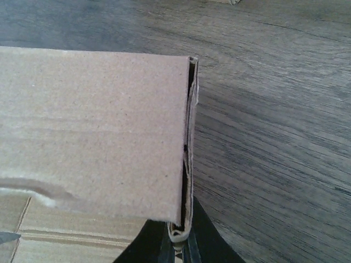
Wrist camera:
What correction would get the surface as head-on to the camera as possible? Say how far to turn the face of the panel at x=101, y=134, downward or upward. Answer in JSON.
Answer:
{"turn": "down", "degrees": 33}
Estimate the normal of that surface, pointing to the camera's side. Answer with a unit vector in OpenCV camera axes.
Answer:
x=-0.01, y=-0.53, z=-0.85
